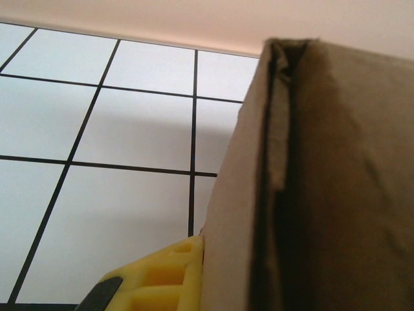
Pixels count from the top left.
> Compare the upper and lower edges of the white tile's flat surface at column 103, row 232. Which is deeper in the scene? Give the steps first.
Normal (right, down, forward): [0.15, -0.62, -0.77]
Result: Upper.
